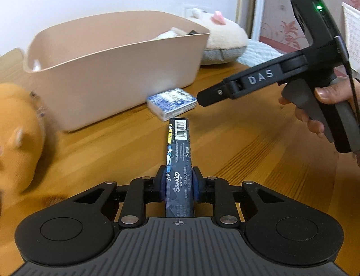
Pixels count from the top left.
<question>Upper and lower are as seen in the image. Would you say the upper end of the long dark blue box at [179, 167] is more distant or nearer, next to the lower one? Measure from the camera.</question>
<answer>More distant</answer>
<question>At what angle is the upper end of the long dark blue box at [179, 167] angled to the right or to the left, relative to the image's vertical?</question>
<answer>1° left</answer>
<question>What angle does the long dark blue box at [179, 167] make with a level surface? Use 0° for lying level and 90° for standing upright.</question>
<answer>5°</answer>
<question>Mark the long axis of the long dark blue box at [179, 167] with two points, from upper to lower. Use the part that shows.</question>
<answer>[178, 117] and [180, 217]</answer>
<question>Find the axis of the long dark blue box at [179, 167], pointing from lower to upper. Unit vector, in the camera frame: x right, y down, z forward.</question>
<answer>(-0.02, -0.65, 0.76)</answer>
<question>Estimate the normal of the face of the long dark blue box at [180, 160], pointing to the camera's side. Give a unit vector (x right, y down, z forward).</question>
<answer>(0.04, -0.77, -0.64)</answer>
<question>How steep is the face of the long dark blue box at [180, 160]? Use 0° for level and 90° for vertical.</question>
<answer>6°</answer>
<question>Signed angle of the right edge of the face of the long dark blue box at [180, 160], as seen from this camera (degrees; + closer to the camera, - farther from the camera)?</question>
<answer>-3</answer>
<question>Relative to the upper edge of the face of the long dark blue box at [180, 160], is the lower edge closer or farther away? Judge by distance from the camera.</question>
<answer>Closer</answer>
